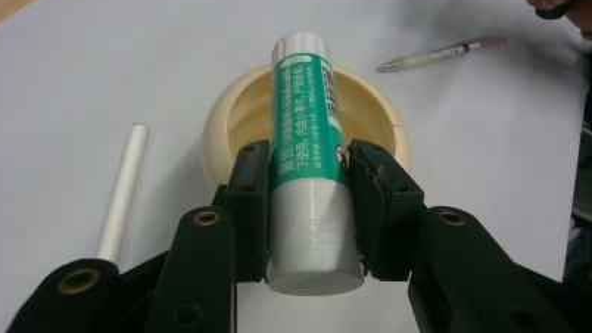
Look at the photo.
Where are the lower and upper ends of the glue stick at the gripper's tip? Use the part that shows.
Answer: <315, 295> and <298, 32>
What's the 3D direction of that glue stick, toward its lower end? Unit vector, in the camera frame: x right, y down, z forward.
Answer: [0.04, 0.87, -0.49]
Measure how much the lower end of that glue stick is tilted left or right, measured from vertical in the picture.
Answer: 4 degrees right.
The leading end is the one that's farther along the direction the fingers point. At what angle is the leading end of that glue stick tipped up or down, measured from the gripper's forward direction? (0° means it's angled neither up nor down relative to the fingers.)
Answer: 42 degrees up.
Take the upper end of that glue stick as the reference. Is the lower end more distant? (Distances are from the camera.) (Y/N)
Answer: N
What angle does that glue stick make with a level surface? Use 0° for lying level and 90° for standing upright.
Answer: 5 degrees.
